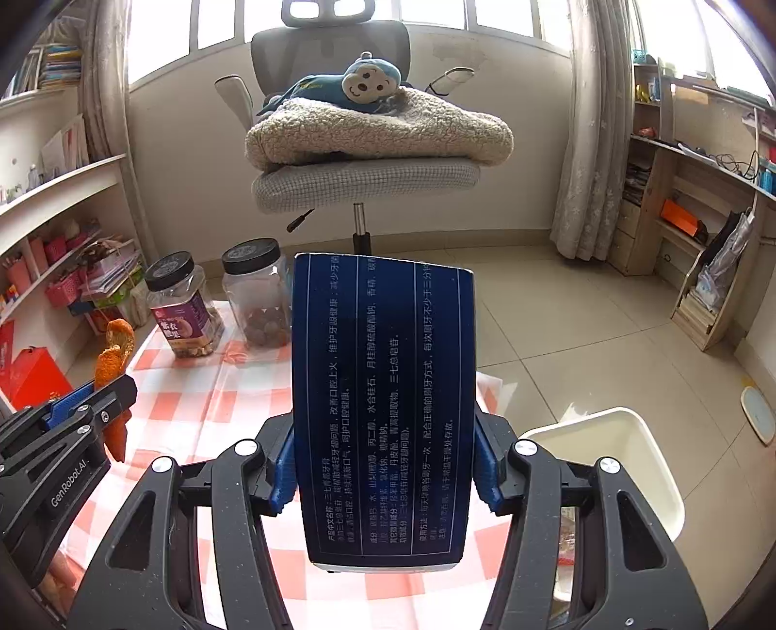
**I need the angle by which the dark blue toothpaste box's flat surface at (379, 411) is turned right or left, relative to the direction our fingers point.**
Right by 6 deg

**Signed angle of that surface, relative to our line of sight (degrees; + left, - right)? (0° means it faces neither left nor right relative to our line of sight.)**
-4

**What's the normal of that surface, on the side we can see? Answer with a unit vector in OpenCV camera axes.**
[0.09, -0.14, -0.99]

